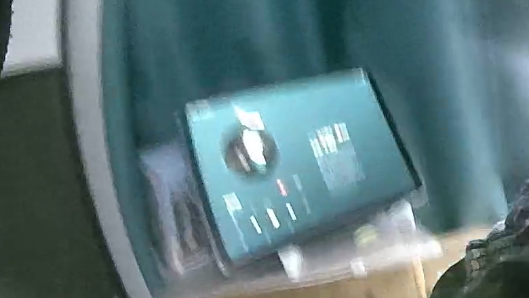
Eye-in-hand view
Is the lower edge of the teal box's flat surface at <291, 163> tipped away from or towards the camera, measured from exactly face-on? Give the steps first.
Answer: Normal (right, down, forward): (0.15, -0.30, -0.94)
Result: towards the camera
